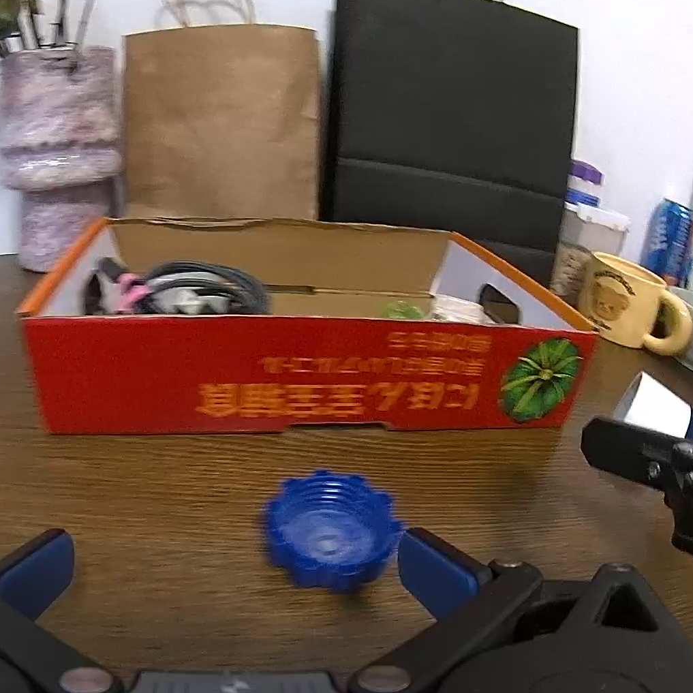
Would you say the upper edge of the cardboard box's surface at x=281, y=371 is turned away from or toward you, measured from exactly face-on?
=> Toward
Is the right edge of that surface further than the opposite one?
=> Yes
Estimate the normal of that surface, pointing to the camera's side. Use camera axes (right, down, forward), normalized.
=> x=0.24, y=0.49, z=-0.84
